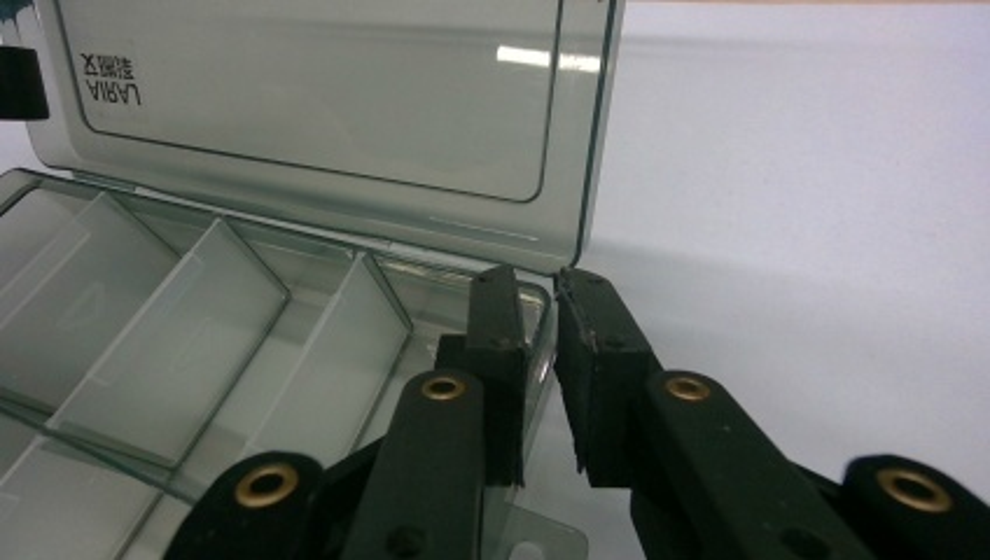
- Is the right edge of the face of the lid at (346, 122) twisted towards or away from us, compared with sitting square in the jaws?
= Towards
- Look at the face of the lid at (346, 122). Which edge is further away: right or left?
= Left
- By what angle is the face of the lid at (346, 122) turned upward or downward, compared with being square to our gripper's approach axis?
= 2° down
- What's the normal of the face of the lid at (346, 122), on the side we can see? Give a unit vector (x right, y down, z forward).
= [-0.31, 0.32, -0.89]
